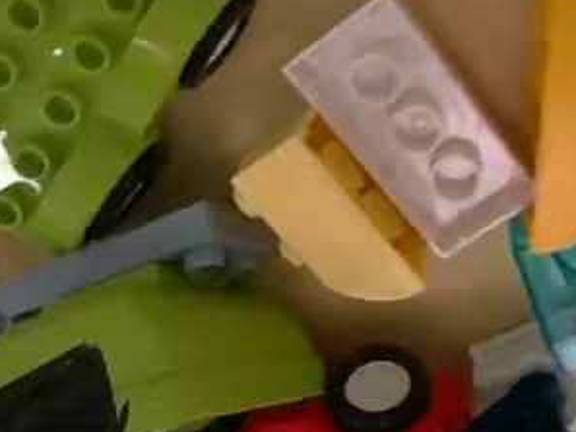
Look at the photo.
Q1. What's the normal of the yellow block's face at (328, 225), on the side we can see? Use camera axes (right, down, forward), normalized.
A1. (-0.18, 0.43, -0.89)

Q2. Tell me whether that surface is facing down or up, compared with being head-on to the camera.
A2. down

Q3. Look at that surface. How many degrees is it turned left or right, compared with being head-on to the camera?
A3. left by 9 deg

